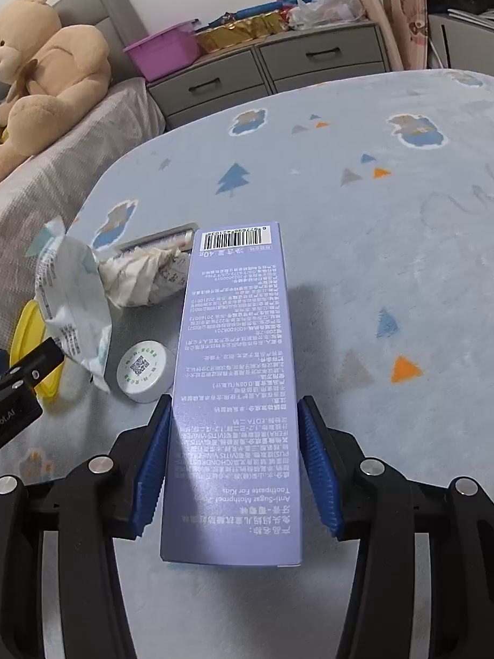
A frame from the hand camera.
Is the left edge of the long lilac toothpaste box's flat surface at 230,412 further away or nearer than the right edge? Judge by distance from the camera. Further away.
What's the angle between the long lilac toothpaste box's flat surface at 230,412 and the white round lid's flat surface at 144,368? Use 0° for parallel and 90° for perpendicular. 11°.
